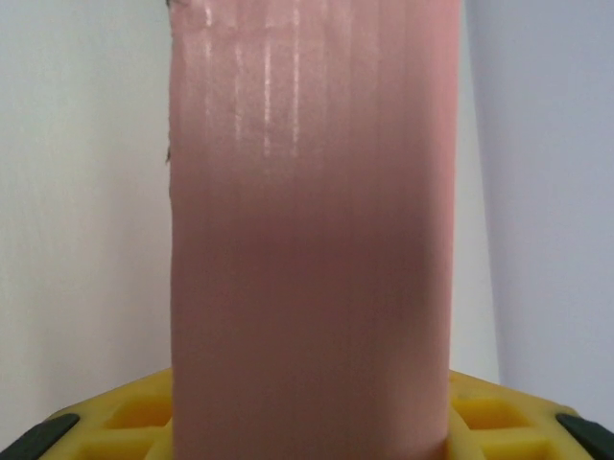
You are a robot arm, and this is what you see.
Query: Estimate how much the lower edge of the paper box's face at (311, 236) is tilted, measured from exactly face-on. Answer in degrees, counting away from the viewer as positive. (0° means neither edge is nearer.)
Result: 4
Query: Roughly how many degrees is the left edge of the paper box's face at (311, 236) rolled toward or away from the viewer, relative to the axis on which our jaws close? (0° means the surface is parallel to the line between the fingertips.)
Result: toward by 2 deg
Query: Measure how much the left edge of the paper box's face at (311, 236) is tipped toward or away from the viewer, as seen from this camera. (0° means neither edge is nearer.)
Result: toward by 2 deg
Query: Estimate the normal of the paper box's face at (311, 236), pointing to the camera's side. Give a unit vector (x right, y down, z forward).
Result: [0.02, 0.05, -1.00]
